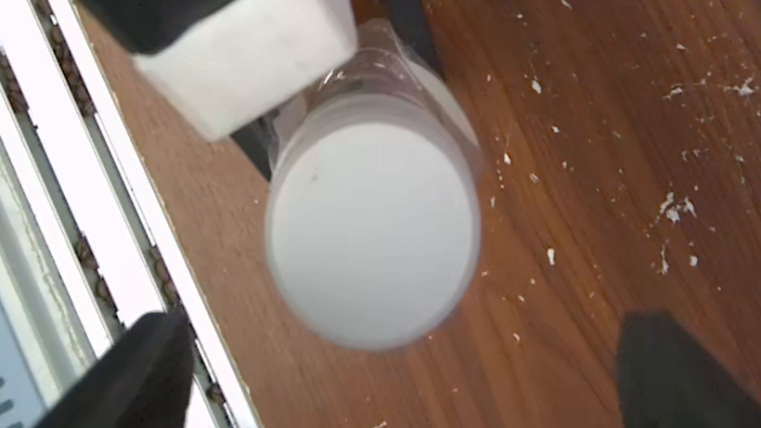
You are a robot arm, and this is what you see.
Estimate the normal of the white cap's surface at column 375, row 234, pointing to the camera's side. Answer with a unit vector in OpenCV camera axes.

[0.04, 0.38, -0.93]

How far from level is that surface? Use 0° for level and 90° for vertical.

9°.

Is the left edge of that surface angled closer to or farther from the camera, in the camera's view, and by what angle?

Closer by 2°.

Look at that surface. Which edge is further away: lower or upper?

Lower.

